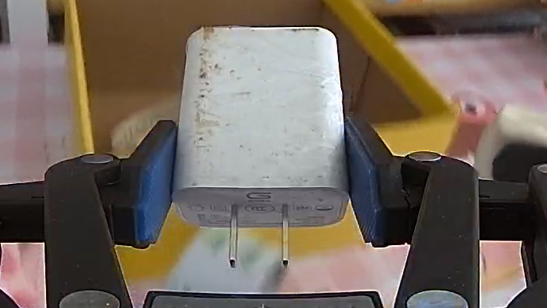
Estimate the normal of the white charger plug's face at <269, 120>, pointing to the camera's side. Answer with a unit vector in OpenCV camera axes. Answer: (-0.03, -0.55, -0.83)
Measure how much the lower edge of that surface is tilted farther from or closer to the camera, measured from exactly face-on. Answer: closer to the camera by 37°
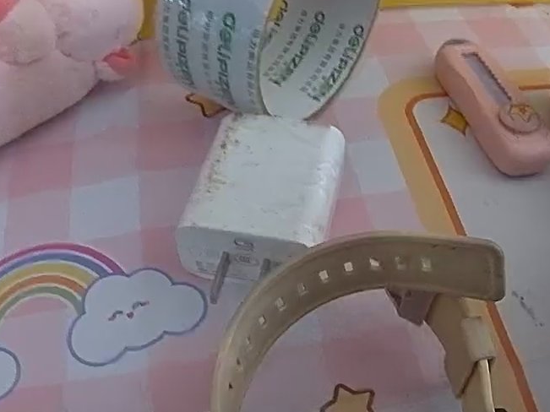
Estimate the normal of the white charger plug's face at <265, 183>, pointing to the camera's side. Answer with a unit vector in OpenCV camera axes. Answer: (-0.02, -0.65, -0.76)
